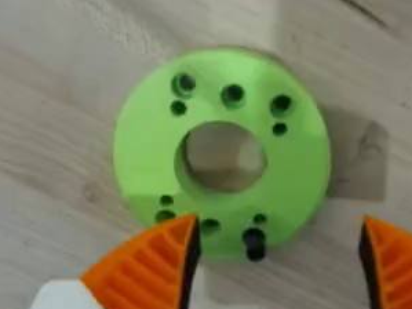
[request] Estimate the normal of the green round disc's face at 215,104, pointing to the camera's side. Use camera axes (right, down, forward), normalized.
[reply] (-0.06, 0.29, -0.95)
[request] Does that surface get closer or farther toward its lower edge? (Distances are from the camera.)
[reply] Farther.
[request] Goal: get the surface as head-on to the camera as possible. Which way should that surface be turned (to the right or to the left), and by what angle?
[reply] Turn it 3° to the right.
